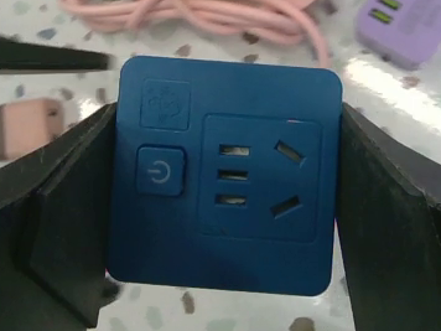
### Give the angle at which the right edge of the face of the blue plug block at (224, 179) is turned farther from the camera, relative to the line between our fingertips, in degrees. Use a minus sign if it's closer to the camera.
-2

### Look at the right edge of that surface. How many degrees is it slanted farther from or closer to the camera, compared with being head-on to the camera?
2° closer to the camera

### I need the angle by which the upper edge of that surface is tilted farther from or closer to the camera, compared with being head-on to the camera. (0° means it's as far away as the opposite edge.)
7° closer to the camera

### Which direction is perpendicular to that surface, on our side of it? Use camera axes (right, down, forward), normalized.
(-0.05, 0.09, -0.99)

